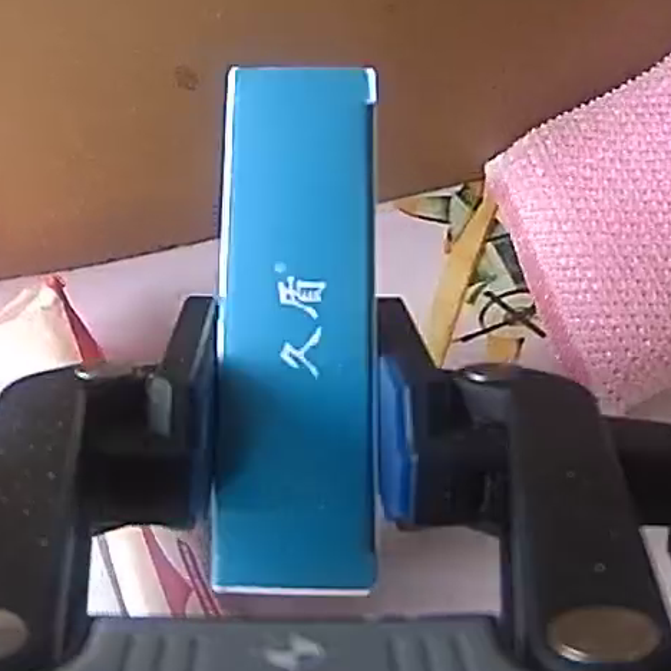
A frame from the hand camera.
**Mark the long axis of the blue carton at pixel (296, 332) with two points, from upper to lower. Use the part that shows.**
(303, 67) and (290, 595)

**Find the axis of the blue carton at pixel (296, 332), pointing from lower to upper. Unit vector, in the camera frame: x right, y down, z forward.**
x=0.01, y=-0.97, z=0.25

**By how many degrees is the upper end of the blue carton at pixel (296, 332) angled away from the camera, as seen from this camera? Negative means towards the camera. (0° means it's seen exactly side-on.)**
16

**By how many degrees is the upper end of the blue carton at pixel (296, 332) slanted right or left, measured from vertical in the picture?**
1 deg right

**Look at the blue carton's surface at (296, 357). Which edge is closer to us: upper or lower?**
the lower edge

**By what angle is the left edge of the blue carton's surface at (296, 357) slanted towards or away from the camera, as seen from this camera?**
2 deg away from the camera

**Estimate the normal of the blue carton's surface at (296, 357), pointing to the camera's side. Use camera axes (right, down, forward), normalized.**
x=0.01, y=-0.25, z=-0.97

